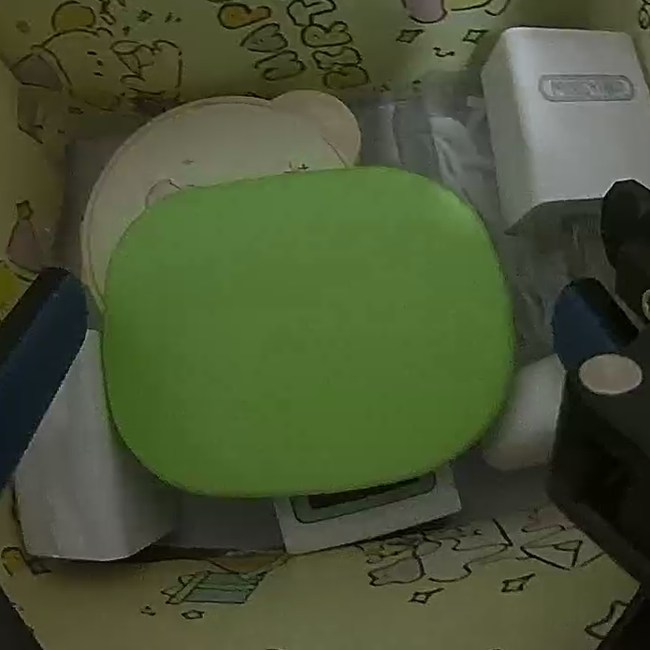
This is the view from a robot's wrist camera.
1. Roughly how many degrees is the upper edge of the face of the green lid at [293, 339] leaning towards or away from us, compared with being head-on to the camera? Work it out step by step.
Normal (right, down, forward): (-0.05, -0.09, -0.99)
Result: 4 degrees away
